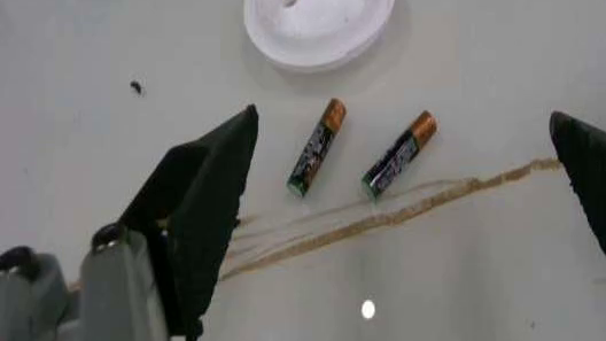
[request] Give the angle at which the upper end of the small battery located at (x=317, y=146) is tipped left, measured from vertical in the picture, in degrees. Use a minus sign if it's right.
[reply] -27
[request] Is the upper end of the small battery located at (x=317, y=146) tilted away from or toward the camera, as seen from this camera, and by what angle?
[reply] Away from the camera by 24°
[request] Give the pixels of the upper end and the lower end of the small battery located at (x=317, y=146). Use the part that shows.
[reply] (x=340, y=102) and (x=294, y=192)
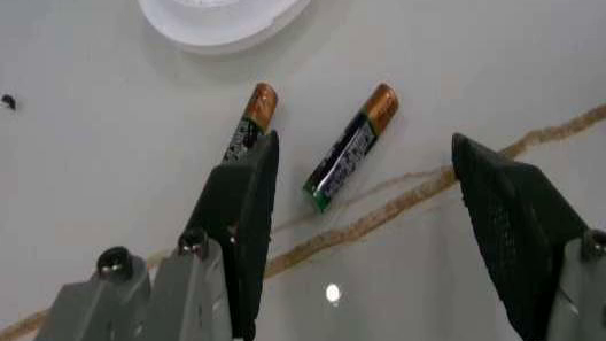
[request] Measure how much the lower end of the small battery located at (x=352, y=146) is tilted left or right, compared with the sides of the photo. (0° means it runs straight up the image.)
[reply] Left by 37°
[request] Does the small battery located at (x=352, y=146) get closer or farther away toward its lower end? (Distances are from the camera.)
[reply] Closer
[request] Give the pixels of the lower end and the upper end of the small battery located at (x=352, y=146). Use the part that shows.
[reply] (x=312, y=201) and (x=393, y=91)
